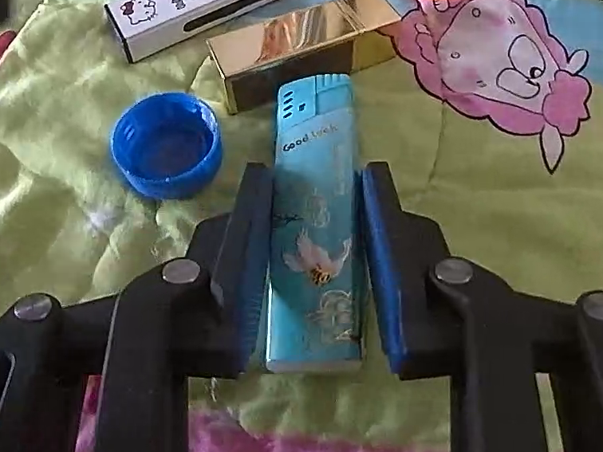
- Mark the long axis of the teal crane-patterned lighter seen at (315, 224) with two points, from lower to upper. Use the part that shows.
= (319, 371) and (312, 74)
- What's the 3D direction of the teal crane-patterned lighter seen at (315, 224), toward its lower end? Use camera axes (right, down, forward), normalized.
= (0.01, 0.93, -0.37)
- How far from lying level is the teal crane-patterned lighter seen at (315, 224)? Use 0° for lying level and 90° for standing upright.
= 2°.
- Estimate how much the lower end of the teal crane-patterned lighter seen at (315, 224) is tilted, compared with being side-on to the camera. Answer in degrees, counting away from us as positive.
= -24
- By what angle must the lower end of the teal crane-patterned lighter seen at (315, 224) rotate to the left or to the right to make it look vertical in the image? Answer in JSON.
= {"turn": "left", "degrees": 1}
